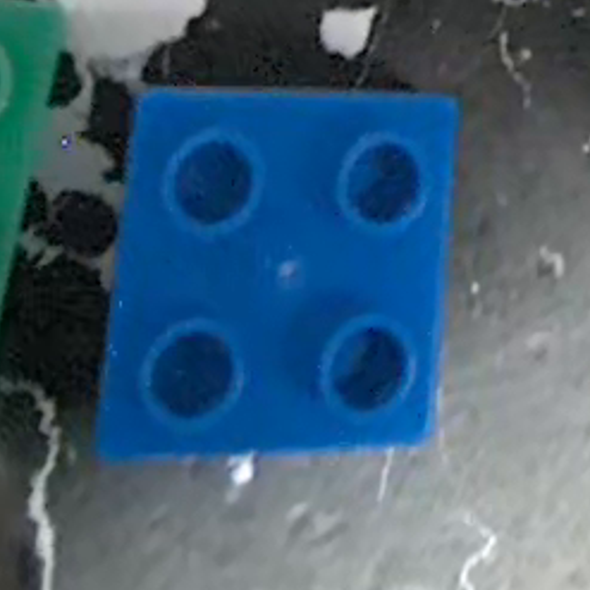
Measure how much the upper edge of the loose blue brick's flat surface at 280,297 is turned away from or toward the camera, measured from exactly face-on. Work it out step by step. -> Normal (right, down, forward): (0.07, 0.13, -0.99)
Result: 8° toward
